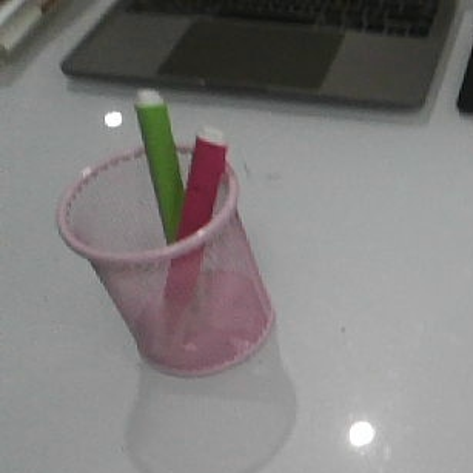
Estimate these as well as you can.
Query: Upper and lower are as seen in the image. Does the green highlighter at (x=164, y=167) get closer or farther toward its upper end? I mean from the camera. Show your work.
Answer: Ends: upper (x=150, y=89); lower (x=176, y=242)
Axis, lower to upper (right, down, forward): (-0.10, -0.96, -0.27)
Result: closer
